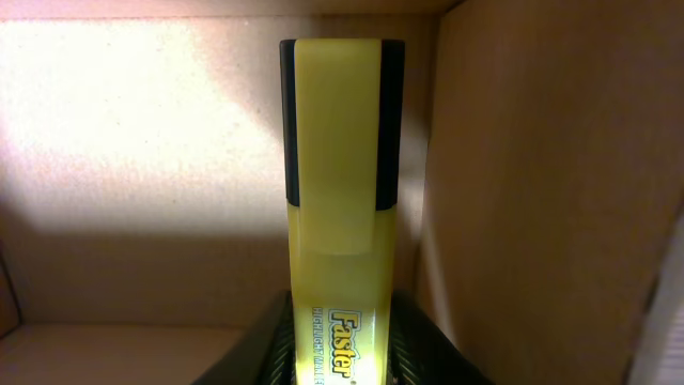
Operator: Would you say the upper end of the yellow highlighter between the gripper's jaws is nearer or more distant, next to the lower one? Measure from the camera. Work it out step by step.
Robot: Ends: upper (x=343, y=38); lower (x=339, y=384)
Axis, lower to upper (right, down, forward): (0.01, -0.97, -0.25)
Result: nearer
